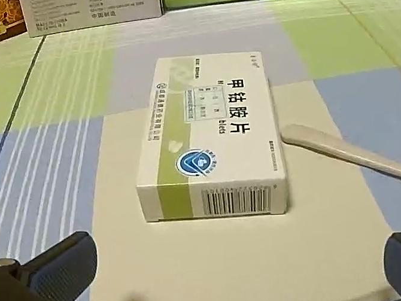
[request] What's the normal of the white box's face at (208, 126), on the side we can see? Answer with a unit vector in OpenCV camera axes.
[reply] x=-0.08, y=-0.74, z=-0.67
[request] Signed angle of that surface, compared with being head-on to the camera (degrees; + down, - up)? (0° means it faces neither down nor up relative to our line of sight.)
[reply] -51
